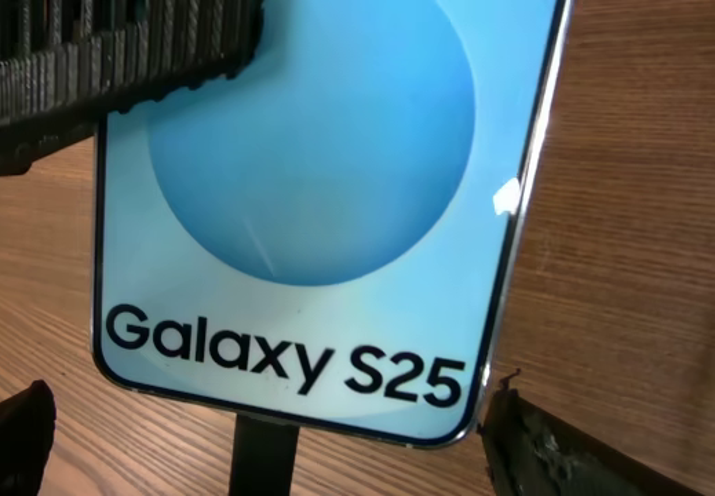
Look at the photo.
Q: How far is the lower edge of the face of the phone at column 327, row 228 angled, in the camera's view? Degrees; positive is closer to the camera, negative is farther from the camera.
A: -4
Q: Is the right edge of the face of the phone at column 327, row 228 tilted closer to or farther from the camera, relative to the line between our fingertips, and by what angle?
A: 10 degrees closer
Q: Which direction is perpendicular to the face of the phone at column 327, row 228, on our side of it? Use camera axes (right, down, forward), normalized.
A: (0.01, 0.11, -0.99)
